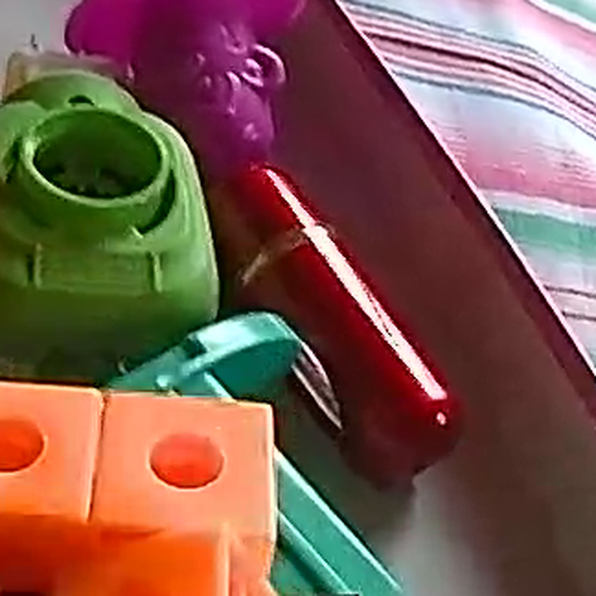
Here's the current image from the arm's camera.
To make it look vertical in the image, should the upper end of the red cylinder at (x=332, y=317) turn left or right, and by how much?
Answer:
Turn it 35 degrees right
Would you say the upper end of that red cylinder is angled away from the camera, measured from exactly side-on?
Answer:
Yes
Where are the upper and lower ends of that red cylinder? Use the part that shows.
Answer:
(x=229, y=172) and (x=433, y=463)
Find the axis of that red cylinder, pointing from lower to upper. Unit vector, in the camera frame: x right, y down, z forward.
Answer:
[-0.53, -0.76, 0.38]
